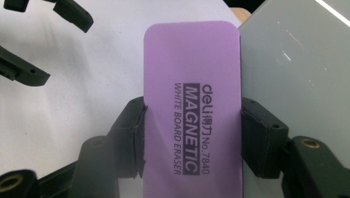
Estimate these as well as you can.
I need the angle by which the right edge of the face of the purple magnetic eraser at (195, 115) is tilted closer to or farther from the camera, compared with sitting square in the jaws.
7° closer to the camera.
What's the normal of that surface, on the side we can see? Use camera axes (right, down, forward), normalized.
(-0.11, -0.04, -0.99)
